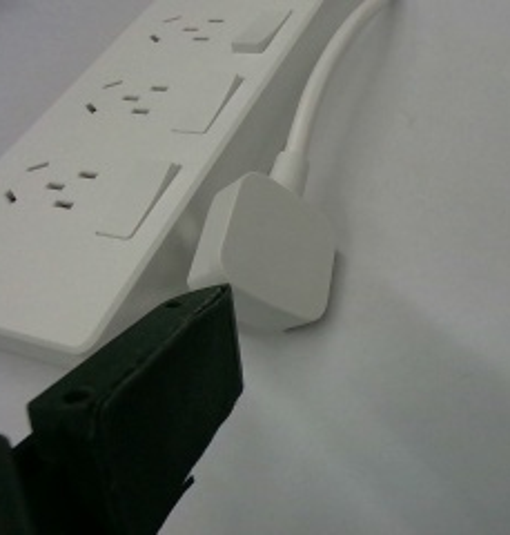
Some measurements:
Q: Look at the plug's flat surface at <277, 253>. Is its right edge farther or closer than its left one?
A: Farther
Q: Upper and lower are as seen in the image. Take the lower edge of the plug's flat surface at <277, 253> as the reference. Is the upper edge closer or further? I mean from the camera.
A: Further
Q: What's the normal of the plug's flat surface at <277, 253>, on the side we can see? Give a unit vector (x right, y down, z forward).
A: [0.58, -0.25, -0.78]
